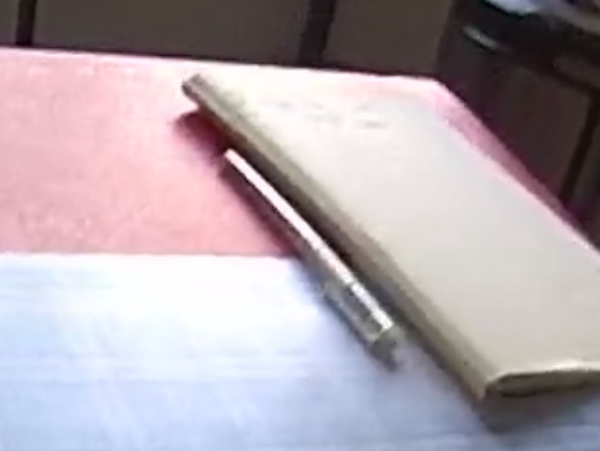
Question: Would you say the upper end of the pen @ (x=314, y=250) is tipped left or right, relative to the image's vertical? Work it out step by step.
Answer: Ends: upper (x=227, y=147); lower (x=396, y=357)
Result: Left

